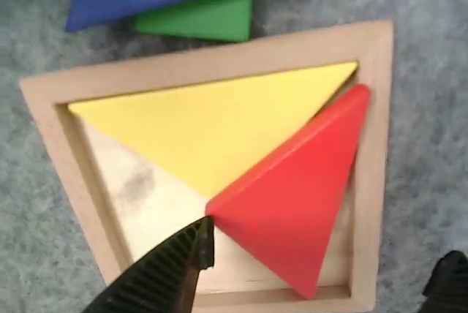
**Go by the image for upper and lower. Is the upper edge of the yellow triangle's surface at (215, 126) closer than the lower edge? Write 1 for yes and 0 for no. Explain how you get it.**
Normal (right, down, forward): (0.00, 0.43, -0.90)
Result: 1

